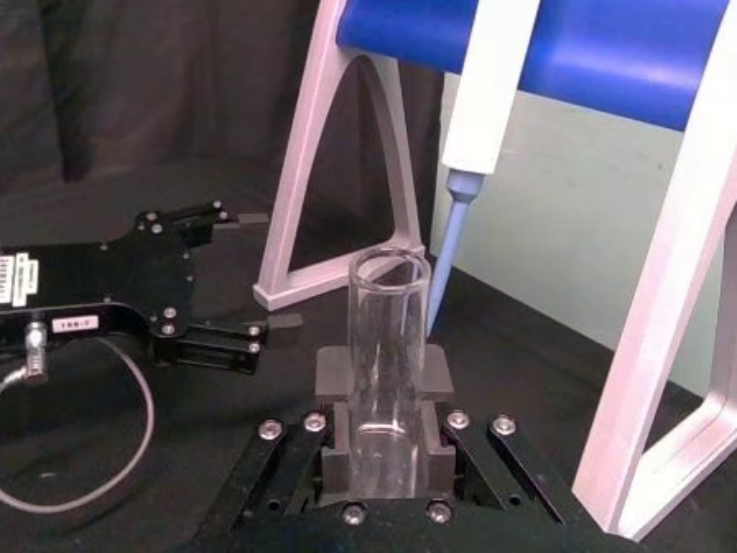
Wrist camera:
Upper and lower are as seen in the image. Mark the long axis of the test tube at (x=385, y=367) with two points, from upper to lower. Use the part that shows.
(x=386, y=247) and (x=383, y=499)
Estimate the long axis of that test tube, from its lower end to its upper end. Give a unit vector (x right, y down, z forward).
x=0.01, y=-0.93, z=-0.38
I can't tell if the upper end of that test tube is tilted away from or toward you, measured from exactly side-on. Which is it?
toward
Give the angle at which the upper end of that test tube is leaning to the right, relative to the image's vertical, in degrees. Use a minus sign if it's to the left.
1
